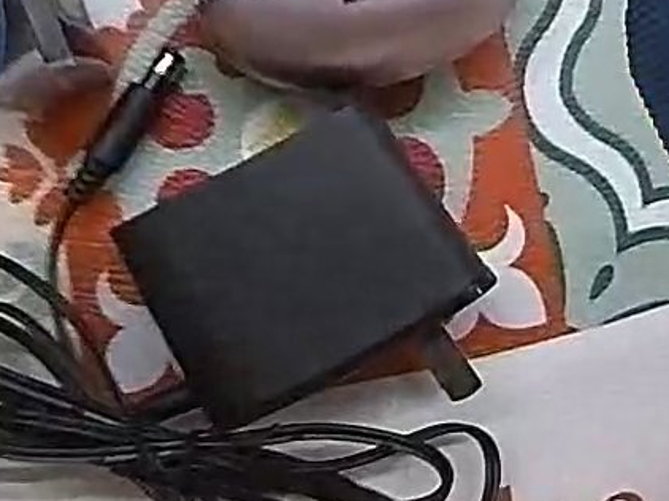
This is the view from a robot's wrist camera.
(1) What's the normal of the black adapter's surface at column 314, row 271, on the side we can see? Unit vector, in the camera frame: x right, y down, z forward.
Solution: (0.01, 0.00, -1.00)
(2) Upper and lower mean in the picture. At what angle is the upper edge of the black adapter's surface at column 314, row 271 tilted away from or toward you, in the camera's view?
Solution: 1 degree toward
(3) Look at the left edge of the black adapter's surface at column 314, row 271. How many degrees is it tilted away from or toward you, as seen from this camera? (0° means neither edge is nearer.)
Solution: 0 degrees
